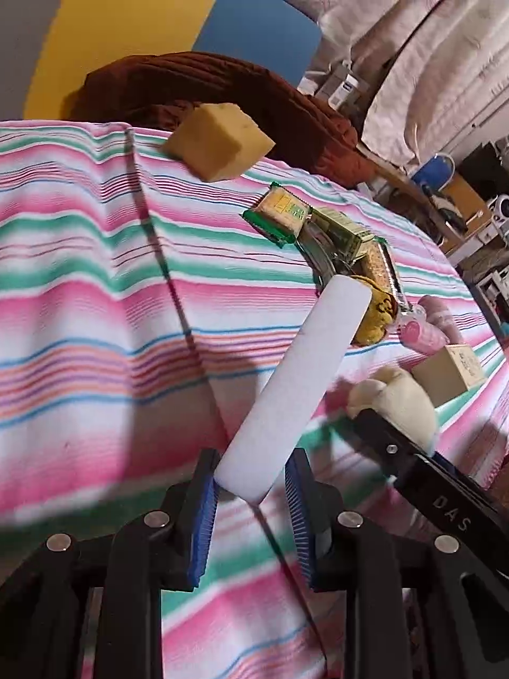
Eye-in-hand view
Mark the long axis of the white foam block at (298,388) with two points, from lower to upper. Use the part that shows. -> (235,494) and (356,280)
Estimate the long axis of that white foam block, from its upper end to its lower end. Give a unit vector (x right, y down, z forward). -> [-0.51, 0.84, -0.20]
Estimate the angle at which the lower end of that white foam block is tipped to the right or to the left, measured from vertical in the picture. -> left by 30°
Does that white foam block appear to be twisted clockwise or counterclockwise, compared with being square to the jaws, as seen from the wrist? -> CW
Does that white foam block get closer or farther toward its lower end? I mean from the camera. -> closer
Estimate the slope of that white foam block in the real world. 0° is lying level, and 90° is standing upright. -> 33°
